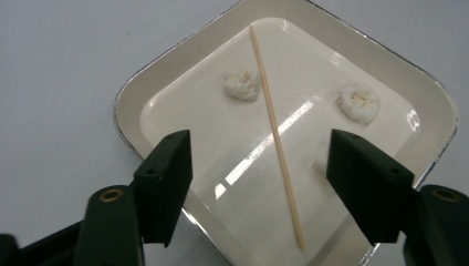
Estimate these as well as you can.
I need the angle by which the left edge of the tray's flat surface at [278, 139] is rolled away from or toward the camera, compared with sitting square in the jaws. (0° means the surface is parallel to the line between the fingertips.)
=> 1 degree away
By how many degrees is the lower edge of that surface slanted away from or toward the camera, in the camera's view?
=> 22 degrees toward
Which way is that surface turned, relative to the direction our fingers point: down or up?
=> Up
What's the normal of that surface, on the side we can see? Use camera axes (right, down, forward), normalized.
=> (-0.02, -0.40, -0.92)
